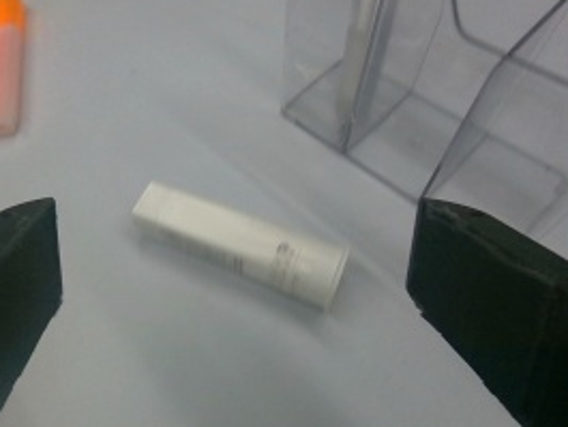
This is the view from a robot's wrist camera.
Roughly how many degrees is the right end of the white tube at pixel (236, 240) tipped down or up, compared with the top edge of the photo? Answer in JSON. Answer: {"direction": "down", "degrees": 23}
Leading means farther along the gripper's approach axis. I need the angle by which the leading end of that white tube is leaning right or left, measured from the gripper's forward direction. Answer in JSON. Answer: {"direction": "left", "degrees": 62}
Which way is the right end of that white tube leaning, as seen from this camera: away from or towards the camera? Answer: Towards
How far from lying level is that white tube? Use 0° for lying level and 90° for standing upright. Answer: 3°
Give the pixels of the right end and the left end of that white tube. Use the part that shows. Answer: (339, 284) and (138, 199)
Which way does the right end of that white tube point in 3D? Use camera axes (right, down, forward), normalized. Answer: (0.92, 0.35, -0.19)
